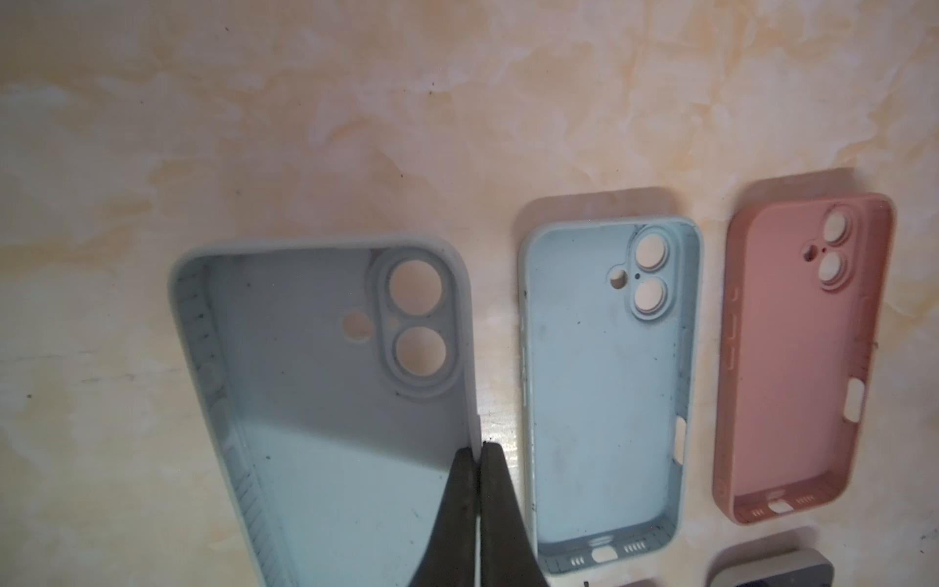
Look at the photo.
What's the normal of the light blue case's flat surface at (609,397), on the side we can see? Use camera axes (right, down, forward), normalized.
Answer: [0.15, 0.23, -0.96]
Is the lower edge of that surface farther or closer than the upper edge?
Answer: Farther
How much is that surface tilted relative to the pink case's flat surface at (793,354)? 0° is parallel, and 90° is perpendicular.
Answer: 1 deg
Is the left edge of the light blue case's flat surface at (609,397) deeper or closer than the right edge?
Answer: Closer
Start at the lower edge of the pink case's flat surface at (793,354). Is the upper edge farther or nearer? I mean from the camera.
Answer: Nearer
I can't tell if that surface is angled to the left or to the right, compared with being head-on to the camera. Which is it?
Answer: Right
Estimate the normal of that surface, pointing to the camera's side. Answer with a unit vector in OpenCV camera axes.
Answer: [0.16, 0.22, -0.96]
